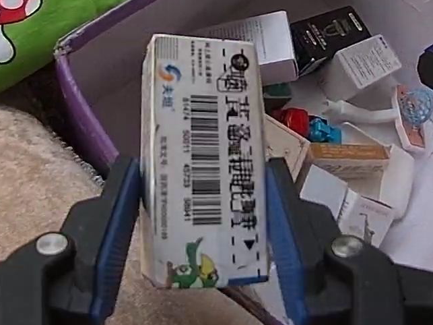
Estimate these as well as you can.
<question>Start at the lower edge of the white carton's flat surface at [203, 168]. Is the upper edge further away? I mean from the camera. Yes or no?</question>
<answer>yes</answer>
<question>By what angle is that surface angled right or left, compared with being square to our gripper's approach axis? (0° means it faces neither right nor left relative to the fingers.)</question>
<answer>13° right</answer>
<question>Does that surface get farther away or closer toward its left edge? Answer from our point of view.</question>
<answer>closer</answer>
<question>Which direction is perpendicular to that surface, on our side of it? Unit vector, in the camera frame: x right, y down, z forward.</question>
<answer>(0.23, -0.18, -0.96)</answer>
